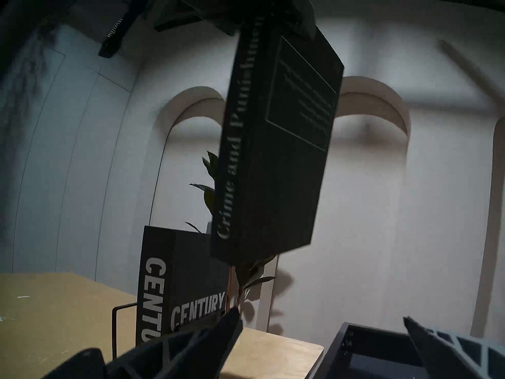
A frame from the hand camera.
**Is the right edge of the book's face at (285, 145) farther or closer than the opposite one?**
Farther.

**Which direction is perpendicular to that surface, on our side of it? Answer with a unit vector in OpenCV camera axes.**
[0.75, 0.16, -0.64]

